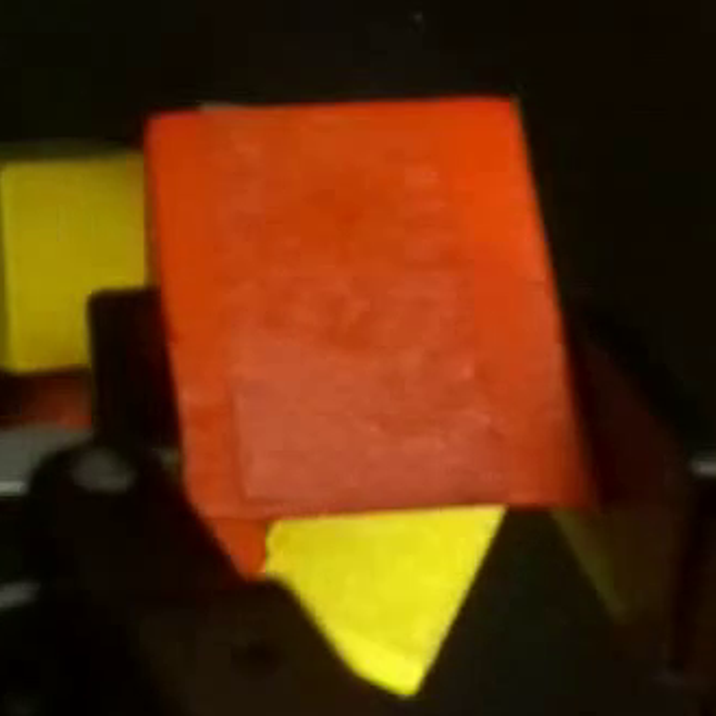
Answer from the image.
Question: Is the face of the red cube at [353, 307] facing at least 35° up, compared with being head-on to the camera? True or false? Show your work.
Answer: Normal (right, down, forward): [0.24, -0.28, -0.93]
Result: false

